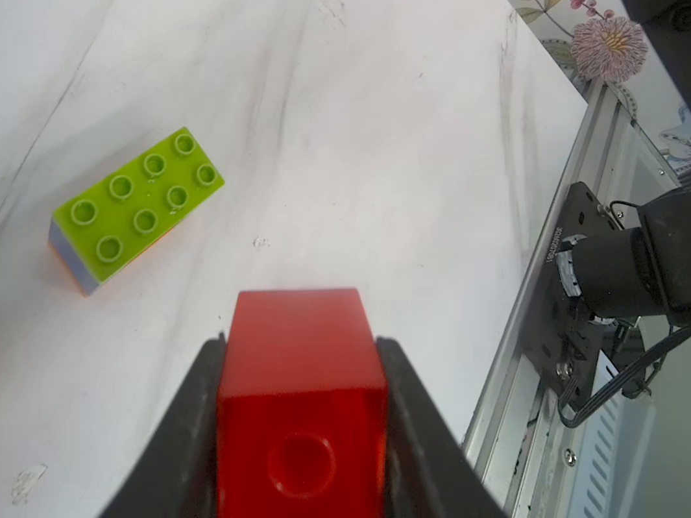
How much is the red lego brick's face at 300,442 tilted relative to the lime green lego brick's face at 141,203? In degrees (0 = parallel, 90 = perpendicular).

27°

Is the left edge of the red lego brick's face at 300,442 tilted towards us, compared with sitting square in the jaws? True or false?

True

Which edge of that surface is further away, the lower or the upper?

Lower

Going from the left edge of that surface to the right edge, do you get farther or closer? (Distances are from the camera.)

Farther

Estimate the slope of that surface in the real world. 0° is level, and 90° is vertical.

27°

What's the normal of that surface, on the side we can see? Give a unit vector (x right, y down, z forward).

x=0.25, y=0.15, z=-0.96

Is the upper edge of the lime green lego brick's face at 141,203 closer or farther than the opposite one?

Farther

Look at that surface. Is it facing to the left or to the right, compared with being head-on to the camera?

Right

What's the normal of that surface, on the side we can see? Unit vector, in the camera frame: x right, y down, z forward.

x=0.56, y=-0.18, z=-0.81

